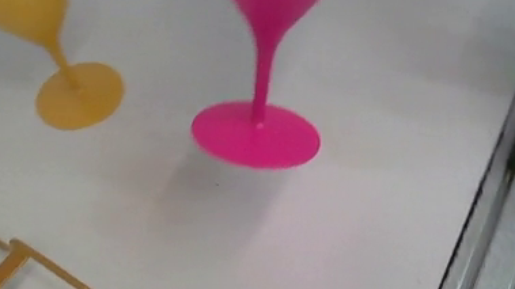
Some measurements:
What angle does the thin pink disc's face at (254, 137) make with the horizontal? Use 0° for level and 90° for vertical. 17 degrees
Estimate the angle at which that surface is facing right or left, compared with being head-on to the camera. 8 degrees right
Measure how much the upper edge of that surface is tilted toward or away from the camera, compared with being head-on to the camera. 54 degrees away from the camera
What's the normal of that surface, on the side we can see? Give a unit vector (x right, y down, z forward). (0.08, -0.80, -0.59)
